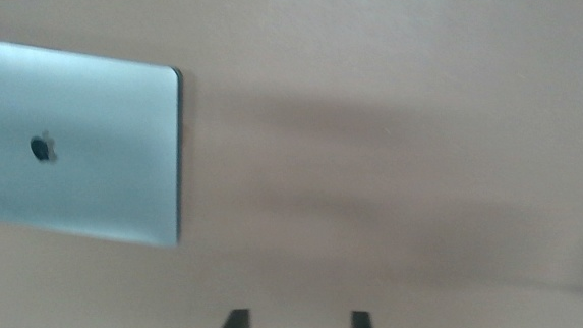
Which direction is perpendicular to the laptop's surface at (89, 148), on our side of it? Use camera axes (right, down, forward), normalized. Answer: (-0.13, 0.29, -0.95)
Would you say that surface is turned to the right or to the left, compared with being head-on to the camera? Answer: To the left.
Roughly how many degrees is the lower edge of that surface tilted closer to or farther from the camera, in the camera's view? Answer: Farther from the camera by 19°.
